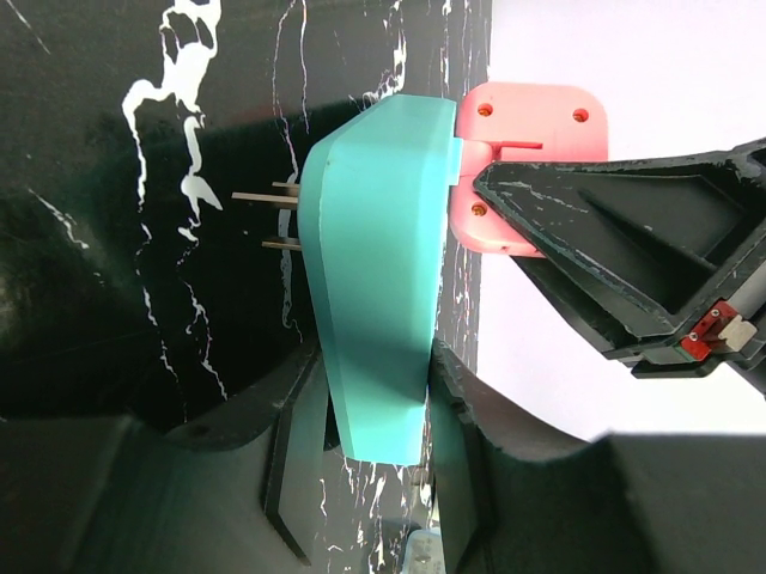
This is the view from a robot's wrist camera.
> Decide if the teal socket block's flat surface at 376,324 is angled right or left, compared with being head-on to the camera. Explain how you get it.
Normal (right, down, forward): [-0.14, 0.69, -0.71]
Result: left
